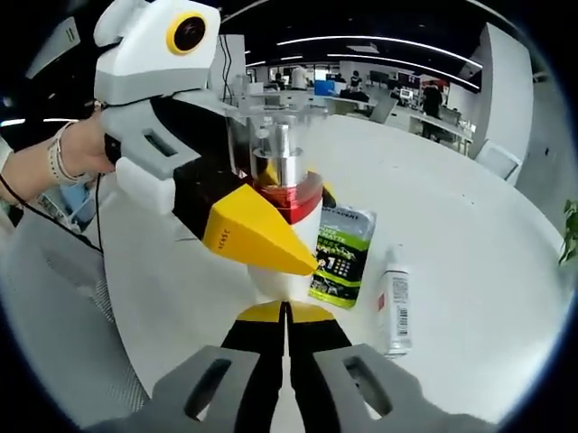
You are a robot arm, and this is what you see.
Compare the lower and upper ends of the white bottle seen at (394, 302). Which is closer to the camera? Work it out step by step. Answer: Ends: lower (390, 357); upper (392, 248)
Axis, upper to lower (right, down, forward): (-0.29, 0.63, -0.72)
Result: lower
